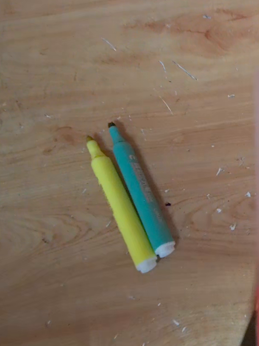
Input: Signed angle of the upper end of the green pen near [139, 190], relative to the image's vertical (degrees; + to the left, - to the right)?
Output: 23
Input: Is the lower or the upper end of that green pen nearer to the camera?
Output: lower
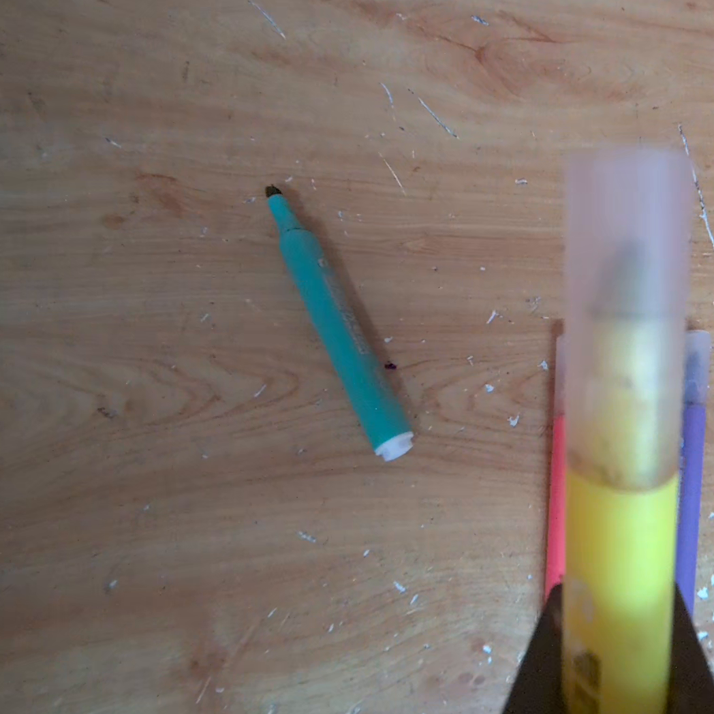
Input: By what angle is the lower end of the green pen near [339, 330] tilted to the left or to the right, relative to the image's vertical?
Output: right by 26 deg
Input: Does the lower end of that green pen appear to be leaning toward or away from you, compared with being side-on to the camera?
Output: toward
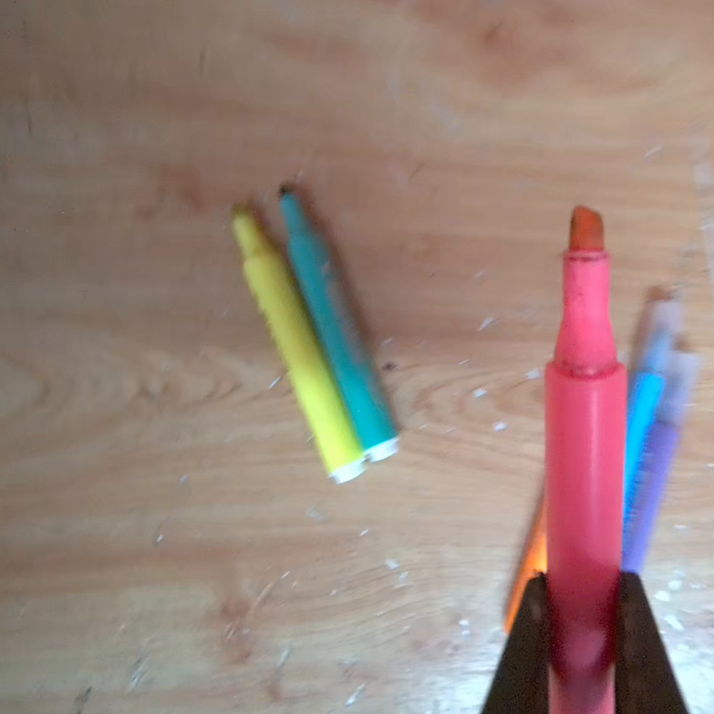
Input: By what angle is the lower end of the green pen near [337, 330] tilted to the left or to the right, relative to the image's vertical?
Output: right by 20 deg
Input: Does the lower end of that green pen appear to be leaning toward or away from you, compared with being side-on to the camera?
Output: toward
